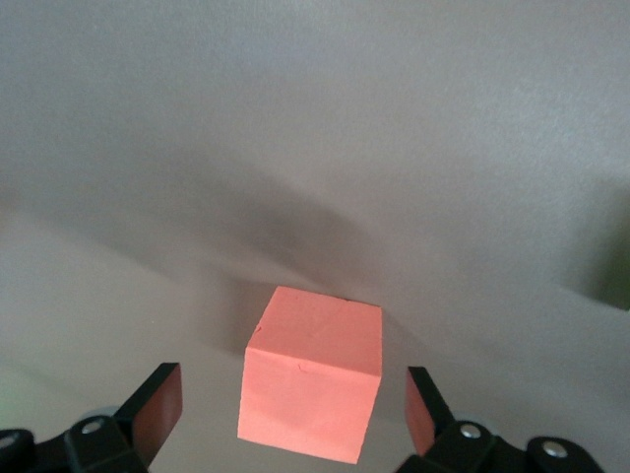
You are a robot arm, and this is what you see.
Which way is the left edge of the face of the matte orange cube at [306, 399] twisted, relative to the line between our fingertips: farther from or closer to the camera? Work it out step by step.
Normal (right, down, forward): x=-0.16, y=0.34, z=-0.93
Line between the fingertips: x=1.00, y=-0.02, z=-0.01
Result: Farther from the camera.
